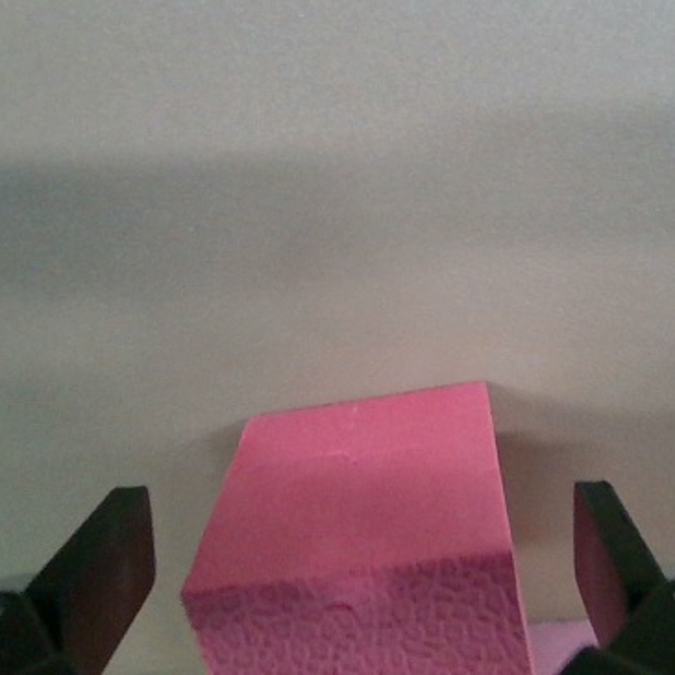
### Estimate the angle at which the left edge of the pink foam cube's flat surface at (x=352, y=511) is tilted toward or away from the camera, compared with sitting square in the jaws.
9° away.

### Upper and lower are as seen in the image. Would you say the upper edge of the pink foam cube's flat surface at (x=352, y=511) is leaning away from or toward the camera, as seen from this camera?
Away.

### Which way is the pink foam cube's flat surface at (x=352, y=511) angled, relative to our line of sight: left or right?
Left.

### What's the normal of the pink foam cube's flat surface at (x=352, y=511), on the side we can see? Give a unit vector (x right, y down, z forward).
[-0.21, -0.88, -0.42]

